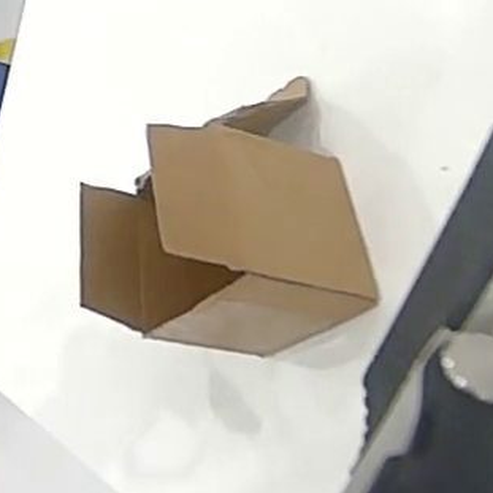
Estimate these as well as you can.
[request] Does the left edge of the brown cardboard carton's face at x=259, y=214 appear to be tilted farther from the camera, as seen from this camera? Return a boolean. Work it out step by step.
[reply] Normal (right, down, forward): (0.56, -0.42, -0.71)
Result: False
